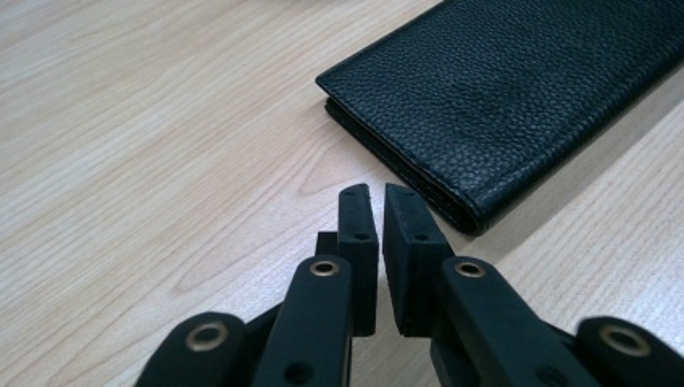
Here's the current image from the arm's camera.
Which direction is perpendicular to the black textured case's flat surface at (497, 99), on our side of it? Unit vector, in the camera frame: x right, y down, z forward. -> x=-0.15, y=-0.53, z=-0.83
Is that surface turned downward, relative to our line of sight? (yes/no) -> no
